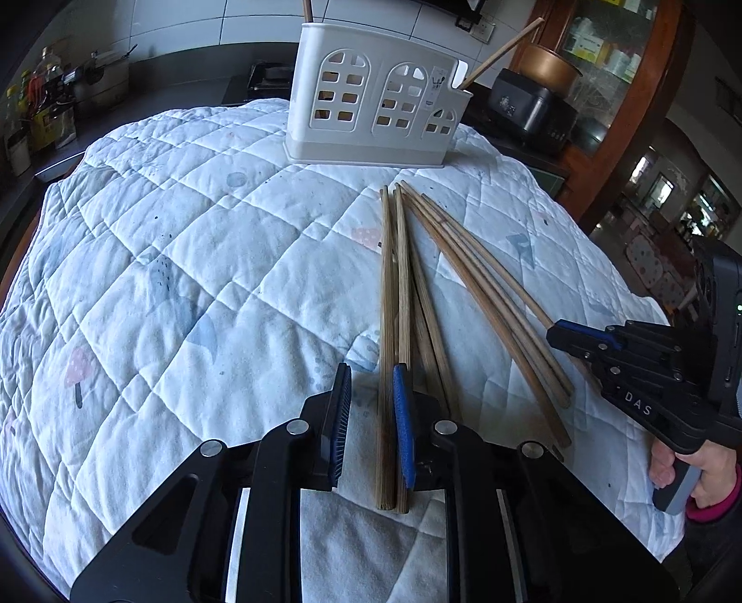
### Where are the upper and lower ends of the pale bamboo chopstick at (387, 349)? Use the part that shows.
(386, 186) and (384, 510)

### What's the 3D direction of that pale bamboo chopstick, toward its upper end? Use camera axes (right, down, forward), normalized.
[0.04, -0.78, 0.62]

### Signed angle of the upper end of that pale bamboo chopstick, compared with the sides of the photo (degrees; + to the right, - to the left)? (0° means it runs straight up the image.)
0

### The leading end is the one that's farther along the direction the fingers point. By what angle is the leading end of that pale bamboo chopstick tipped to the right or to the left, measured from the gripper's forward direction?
To the right by 2 degrees

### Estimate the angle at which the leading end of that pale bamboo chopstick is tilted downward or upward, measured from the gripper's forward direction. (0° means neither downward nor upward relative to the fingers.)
Upward by 36 degrees

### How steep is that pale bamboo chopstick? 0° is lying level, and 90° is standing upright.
0 degrees

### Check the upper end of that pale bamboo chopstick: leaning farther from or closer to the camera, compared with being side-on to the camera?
Farther from the camera

